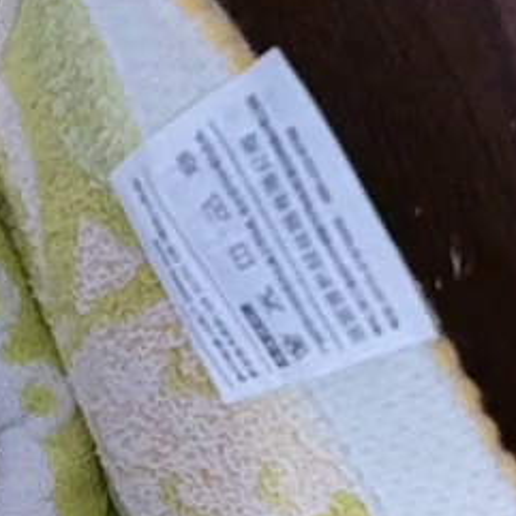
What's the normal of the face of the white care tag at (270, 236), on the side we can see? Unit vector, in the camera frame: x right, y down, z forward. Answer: x=-0.57, y=0.35, z=-0.75
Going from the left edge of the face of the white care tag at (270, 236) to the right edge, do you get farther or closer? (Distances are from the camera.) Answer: closer
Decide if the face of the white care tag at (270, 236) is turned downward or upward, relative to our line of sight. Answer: down
